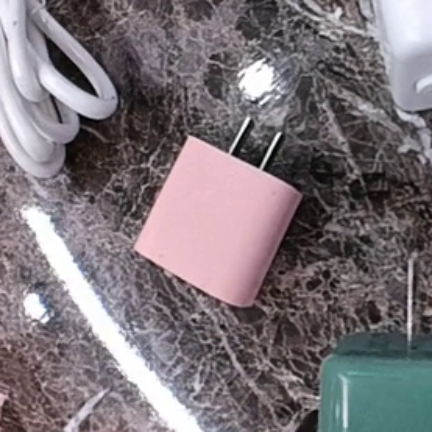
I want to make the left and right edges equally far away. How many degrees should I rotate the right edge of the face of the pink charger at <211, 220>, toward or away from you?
Turn it 21 degrees away from me
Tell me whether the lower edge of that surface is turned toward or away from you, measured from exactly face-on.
Toward
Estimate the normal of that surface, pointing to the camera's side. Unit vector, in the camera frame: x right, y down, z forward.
[-0.34, -0.16, -0.93]
